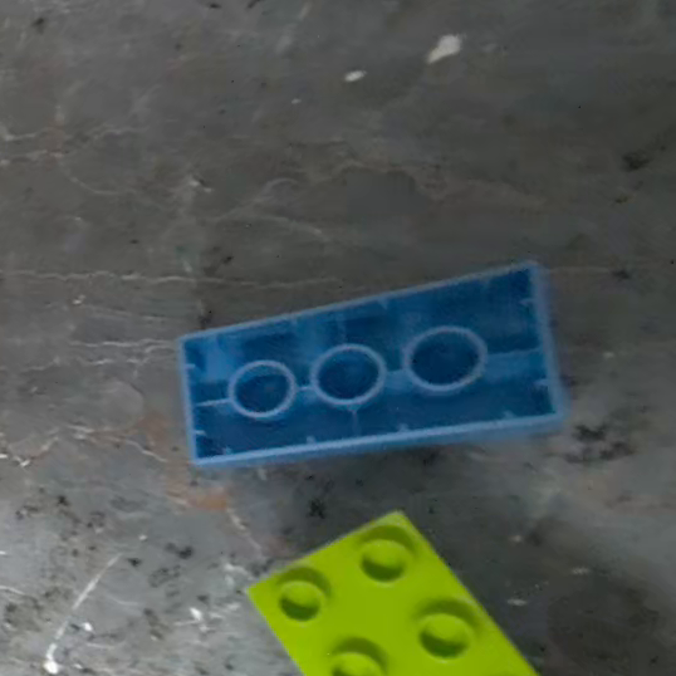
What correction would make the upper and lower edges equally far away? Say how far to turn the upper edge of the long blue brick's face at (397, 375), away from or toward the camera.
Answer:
turn it toward the camera by 7 deg
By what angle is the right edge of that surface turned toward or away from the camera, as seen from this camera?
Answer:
away by 3 deg
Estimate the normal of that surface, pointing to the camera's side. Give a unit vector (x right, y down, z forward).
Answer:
x=0.01, y=-0.15, z=-0.99
